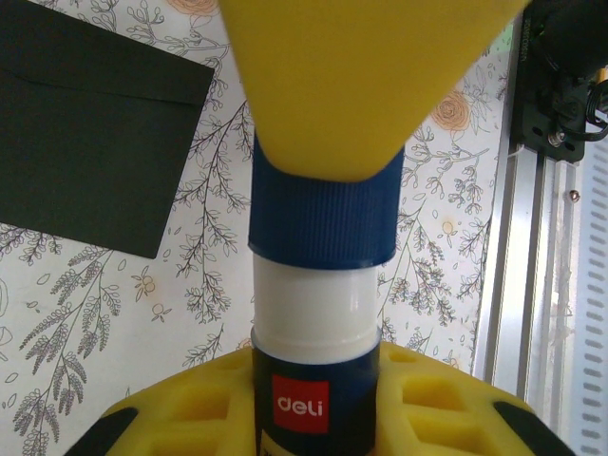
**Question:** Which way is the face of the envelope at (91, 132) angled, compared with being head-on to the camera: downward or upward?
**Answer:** up

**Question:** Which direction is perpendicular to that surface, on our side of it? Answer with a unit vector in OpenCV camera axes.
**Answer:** [0.29, -0.17, -0.94]

